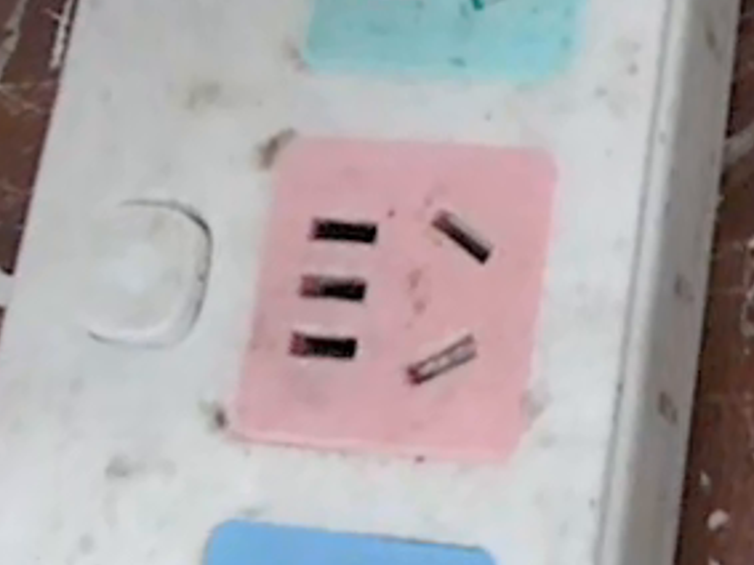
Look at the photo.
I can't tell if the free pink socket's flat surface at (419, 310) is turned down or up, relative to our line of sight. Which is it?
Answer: Up
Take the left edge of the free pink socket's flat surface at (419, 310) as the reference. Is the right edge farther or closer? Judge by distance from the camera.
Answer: Closer
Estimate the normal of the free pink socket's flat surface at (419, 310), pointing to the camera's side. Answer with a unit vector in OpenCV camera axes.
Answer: (-0.34, -0.30, -0.89)
